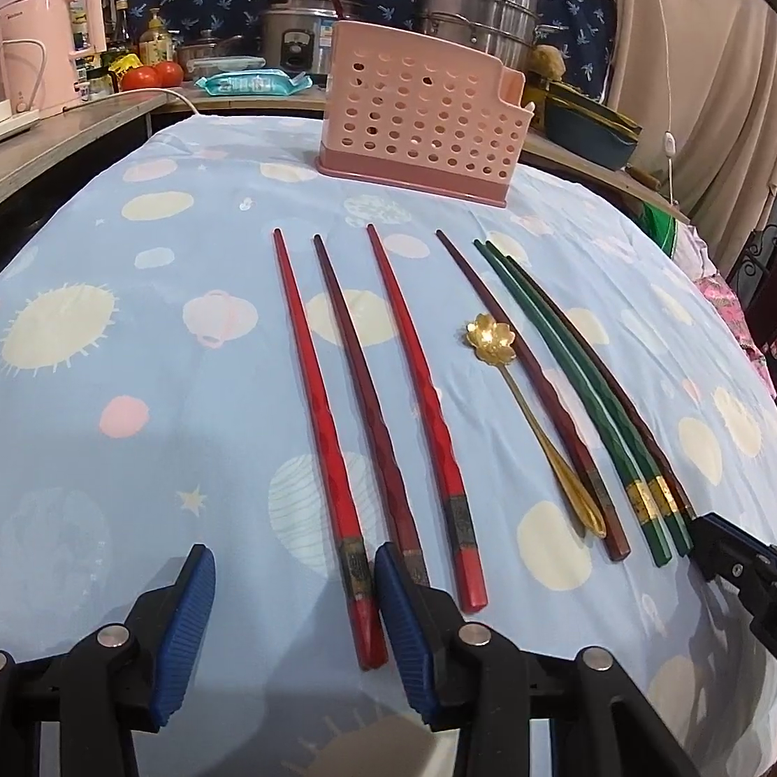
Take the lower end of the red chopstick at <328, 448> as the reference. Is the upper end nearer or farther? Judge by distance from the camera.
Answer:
farther
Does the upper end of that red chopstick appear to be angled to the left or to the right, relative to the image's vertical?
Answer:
to the left
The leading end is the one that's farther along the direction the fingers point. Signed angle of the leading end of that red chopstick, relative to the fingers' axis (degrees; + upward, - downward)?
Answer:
39
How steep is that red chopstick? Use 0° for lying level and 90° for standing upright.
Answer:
1 degree
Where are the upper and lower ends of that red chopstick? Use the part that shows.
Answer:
<275, 229> and <375, 668>
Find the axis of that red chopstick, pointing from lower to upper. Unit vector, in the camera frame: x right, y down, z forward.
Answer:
x=-0.27, y=-0.73, z=0.63
